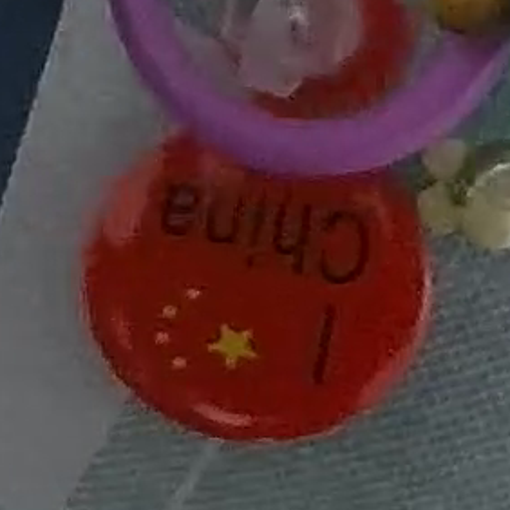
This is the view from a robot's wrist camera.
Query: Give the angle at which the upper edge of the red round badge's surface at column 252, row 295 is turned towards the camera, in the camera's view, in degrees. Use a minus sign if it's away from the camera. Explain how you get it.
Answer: Normal (right, down, forward): (-0.13, 0.09, -0.99)
Result: 7
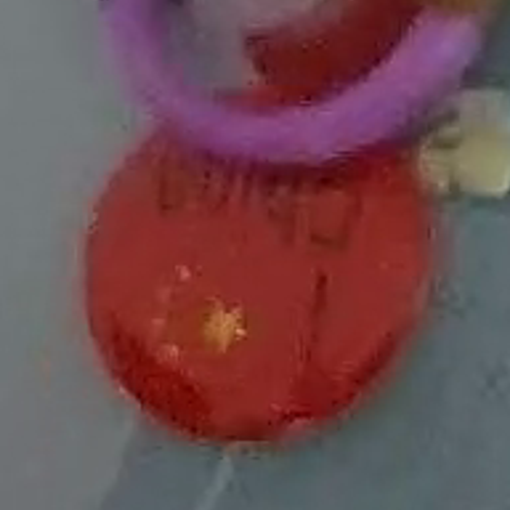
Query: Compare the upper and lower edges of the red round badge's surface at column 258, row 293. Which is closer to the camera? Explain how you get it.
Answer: Normal (right, down, forward): (-0.39, -0.17, -0.91)
Result: lower
